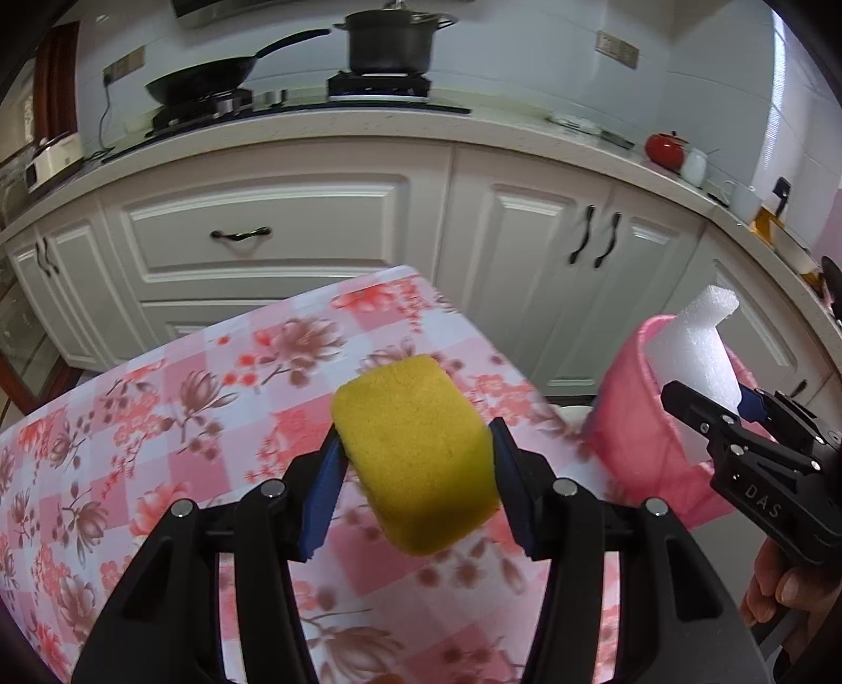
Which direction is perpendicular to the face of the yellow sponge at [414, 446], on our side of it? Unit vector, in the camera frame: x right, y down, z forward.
[0.14, -0.56, -0.82]

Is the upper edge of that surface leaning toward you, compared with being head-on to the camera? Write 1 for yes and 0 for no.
0

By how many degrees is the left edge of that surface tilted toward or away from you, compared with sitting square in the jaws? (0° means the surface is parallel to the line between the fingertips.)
Toward by 7 degrees

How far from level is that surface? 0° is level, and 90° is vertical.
10 degrees

